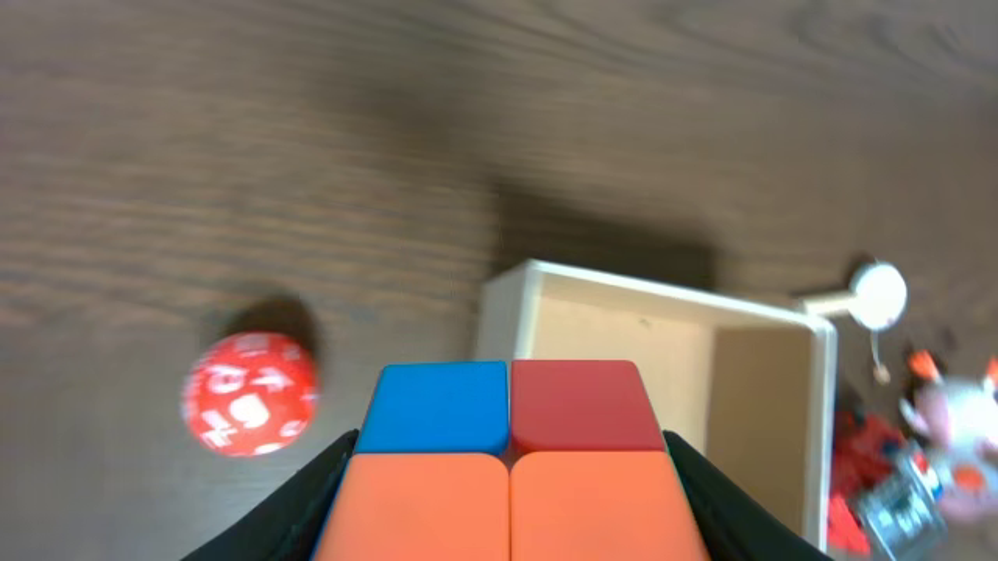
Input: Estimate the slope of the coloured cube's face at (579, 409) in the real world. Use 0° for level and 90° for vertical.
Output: 55 deg
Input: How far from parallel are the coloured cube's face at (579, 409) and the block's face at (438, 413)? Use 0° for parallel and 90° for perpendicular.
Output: 3 deg
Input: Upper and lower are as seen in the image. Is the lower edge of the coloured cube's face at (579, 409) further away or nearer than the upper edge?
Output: Nearer
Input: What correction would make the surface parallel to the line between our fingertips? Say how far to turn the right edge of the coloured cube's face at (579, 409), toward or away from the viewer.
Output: 0 deg
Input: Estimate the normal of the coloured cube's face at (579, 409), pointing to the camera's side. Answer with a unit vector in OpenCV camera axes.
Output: x=0.02, y=-0.87, z=-0.49
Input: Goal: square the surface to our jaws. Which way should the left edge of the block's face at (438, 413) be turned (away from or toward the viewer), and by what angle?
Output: Turn it toward the viewer by 2 deg
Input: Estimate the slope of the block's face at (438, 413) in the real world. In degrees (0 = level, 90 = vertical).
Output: 55 deg
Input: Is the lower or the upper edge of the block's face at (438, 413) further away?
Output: Upper
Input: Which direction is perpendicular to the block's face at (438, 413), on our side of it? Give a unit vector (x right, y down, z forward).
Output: x=-0.03, y=-0.87, z=-0.50
